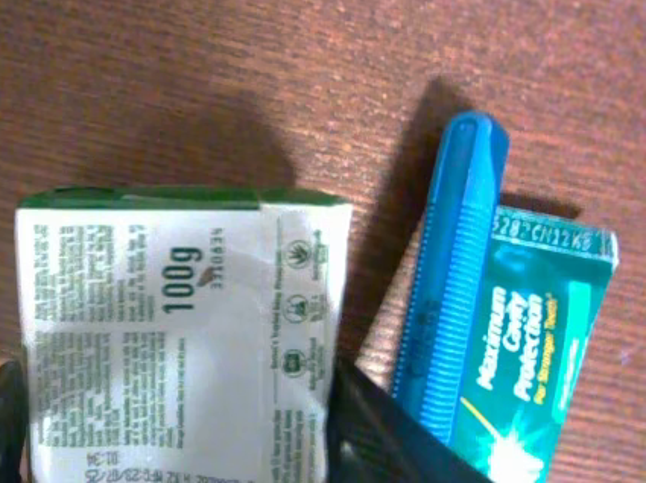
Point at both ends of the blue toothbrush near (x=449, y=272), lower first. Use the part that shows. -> (x=417, y=433) and (x=481, y=112)
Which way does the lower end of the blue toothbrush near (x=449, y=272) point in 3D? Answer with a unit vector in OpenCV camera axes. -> [-0.20, 0.98, -0.04]
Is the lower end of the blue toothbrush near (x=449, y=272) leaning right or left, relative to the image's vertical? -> Left.
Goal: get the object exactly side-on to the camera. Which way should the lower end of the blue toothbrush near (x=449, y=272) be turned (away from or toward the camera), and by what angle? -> Turn it 2 deg away from the camera.
